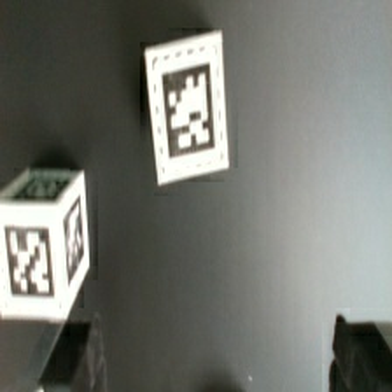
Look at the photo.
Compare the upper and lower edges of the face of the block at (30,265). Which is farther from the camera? lower
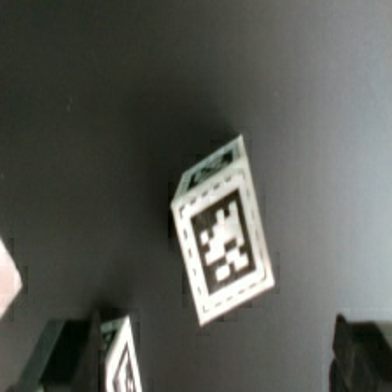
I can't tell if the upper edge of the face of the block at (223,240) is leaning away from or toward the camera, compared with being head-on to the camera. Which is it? toward
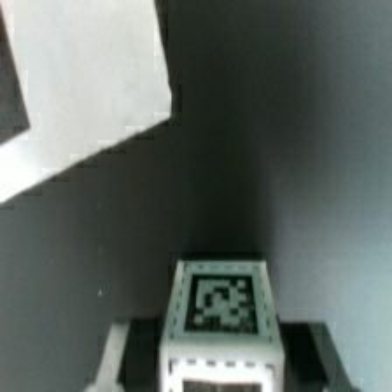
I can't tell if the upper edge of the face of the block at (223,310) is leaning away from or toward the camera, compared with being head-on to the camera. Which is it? away
